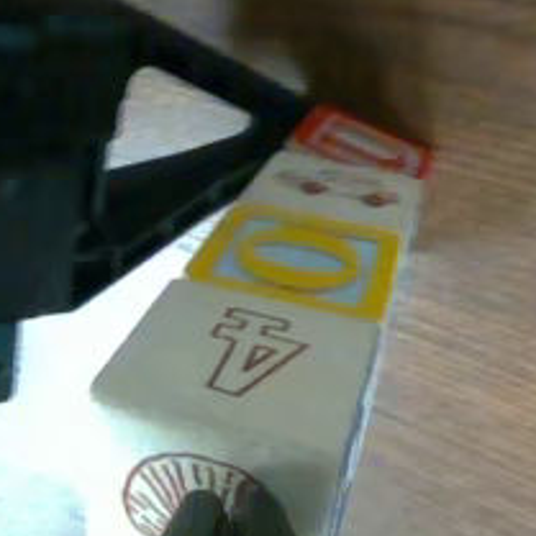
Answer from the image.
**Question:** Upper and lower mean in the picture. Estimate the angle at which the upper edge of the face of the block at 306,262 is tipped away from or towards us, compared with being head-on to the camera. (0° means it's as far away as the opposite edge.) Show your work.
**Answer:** Normal (right, down, forward): [0.11, -0.86, -0.50]
Result: Away from us by 60°

